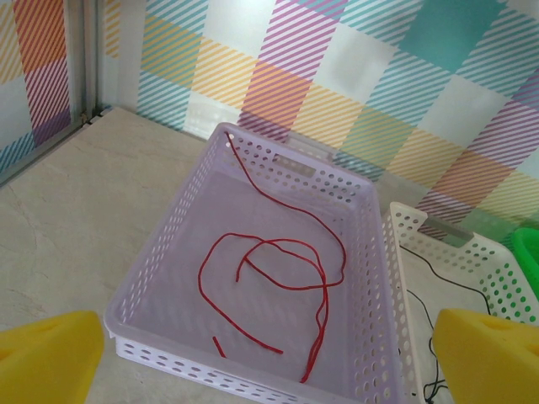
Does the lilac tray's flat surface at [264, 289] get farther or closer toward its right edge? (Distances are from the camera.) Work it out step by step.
Normal (right, down, forward): [0.33, -0.69, -0.65]
Result: Farther.

